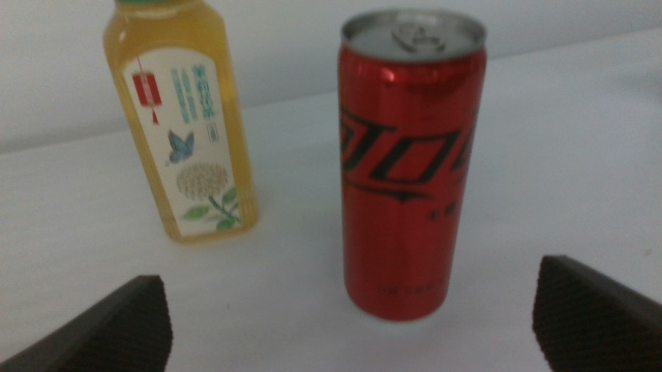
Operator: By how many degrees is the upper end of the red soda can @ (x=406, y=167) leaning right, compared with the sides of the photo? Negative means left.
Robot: 3
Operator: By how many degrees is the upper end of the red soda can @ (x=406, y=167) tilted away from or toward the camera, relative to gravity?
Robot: Away by 4 degrees
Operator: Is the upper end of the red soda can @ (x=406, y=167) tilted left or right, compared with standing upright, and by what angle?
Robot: Right by 1 degree
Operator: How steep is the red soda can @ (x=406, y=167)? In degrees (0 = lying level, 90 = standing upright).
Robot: 85 degrees
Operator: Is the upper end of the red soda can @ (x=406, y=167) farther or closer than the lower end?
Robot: Closer
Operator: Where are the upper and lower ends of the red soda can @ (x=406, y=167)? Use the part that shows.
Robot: (x=416, y=9) and (x=397, y=320)
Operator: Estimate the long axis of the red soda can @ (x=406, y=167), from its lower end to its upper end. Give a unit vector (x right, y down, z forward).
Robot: (-0.04, -0.84, -0.54)
